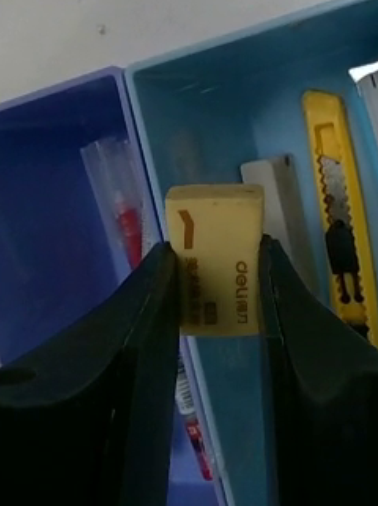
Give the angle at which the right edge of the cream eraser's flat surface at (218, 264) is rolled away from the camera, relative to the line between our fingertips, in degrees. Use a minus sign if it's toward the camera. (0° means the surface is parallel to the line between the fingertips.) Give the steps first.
Normal (right, down, forward): x=-0.13, y=0.19, z=-0.97
Line between the fingertips: x=1.00, y=-0.01, z=-0.10
Result: -2
